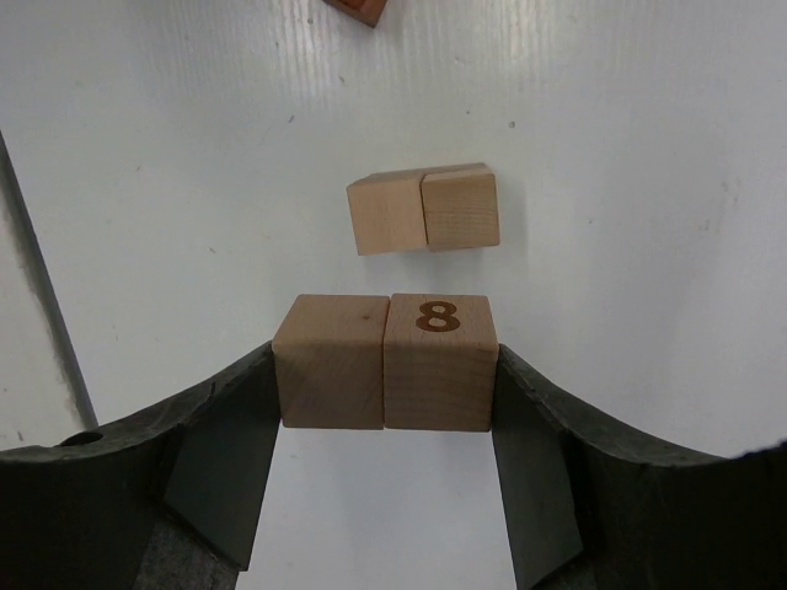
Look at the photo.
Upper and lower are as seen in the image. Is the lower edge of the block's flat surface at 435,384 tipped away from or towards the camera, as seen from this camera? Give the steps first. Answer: Normal (right, down, forward): [-0.06, 0.40, -0.91]
Result: Away from the camera
